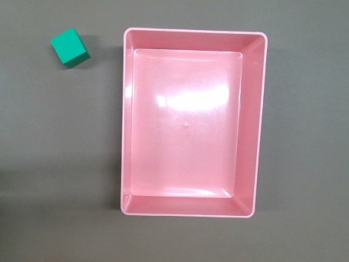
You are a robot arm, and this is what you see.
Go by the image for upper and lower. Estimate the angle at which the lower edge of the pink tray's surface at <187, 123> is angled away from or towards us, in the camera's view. 1° away
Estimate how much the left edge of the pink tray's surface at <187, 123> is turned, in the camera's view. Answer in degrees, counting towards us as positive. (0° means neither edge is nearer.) 6
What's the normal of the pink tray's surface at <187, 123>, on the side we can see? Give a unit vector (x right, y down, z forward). (0.07, 0.05, -1.00)
